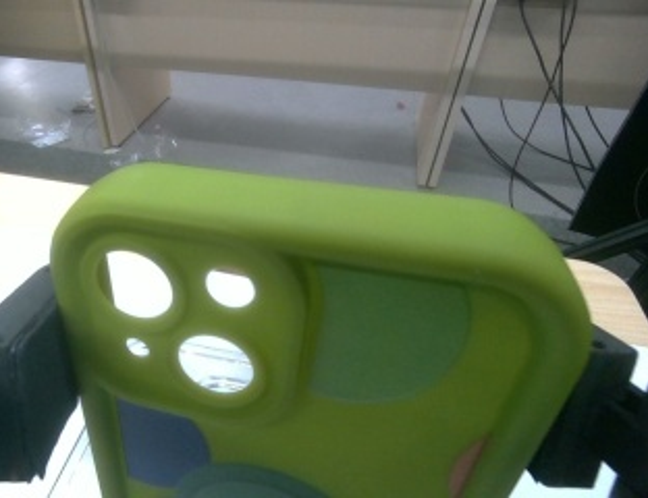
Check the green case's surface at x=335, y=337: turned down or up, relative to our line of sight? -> Down.
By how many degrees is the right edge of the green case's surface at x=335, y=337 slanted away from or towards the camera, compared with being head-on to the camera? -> Towards the camera by 1°.
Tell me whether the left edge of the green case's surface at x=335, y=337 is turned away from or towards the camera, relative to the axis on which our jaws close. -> Away from the camera.
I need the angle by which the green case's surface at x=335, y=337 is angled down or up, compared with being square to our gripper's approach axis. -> Down by 9°.
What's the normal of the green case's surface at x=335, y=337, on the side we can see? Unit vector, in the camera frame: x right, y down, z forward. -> x=-0.02, y=0.44, z=-0.90
